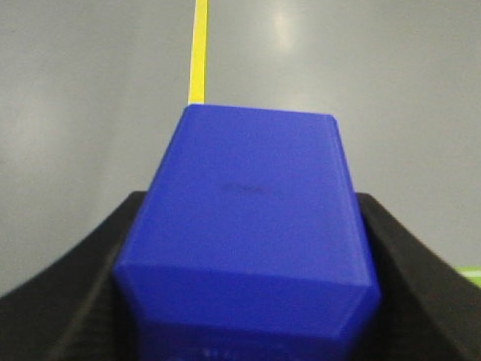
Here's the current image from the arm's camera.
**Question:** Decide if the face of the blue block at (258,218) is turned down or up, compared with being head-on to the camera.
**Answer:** up

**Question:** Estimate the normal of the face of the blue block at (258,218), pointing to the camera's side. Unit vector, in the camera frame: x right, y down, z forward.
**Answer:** [0.04, -0.84, -0.54]

